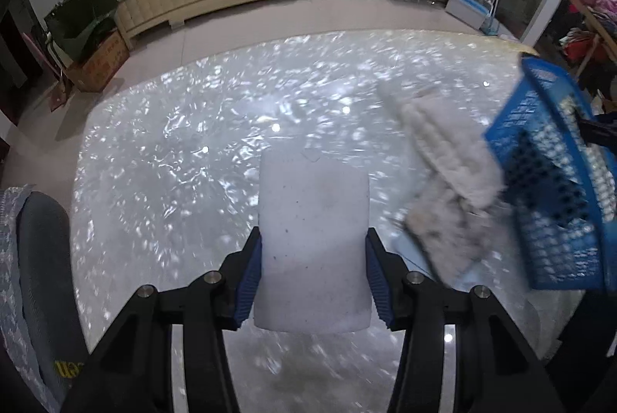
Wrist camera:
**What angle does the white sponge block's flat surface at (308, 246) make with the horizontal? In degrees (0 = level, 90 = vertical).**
9 deg.

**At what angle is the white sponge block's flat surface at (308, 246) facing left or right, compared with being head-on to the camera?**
Right by 2 deg.

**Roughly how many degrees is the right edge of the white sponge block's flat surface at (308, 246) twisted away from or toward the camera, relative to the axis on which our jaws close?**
Away from the camera by 2 deg.

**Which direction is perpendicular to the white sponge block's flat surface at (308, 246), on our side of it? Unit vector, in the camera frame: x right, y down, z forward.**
x=0.03, y=-0.13, z=-0.99

